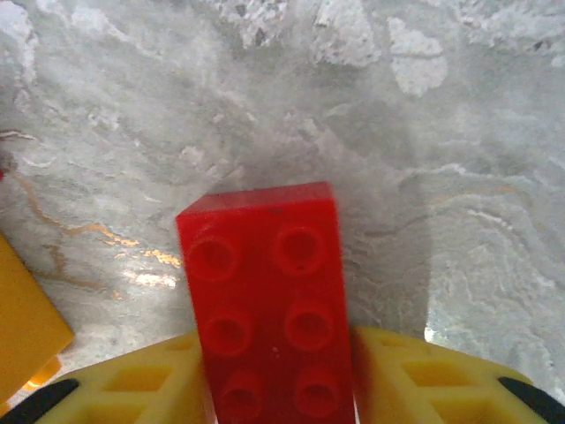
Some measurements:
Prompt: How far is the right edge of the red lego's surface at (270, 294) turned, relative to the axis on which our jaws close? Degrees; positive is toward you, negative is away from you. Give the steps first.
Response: Normal (right, down, forward): (-0.02, 0.25, -0.97)
Line between the fingertips: (1.00, -0.02, -0.01)
Result: 1

